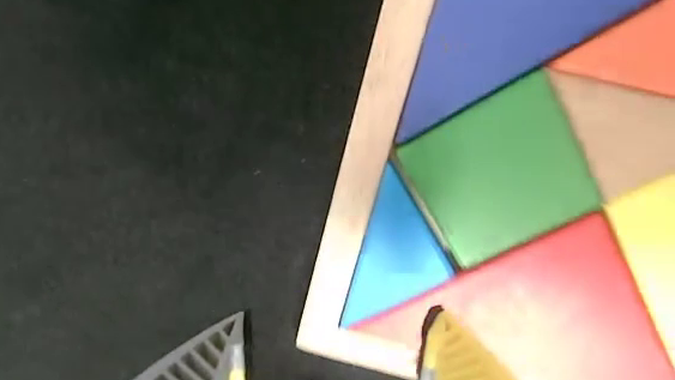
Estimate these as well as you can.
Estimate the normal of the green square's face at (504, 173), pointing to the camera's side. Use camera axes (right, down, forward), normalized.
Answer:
(-0.10, 0.31, -0.95)
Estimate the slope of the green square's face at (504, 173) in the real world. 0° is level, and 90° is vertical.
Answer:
2°
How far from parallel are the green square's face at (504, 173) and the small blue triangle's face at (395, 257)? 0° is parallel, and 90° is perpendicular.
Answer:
2°
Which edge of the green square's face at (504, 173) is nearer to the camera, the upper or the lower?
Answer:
Upper
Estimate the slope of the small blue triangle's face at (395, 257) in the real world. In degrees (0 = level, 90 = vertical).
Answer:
2°
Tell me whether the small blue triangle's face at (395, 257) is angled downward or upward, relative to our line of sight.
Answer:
Down
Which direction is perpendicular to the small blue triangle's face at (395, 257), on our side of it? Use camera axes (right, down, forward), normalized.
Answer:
(-0.10, 0.28, -0.96)
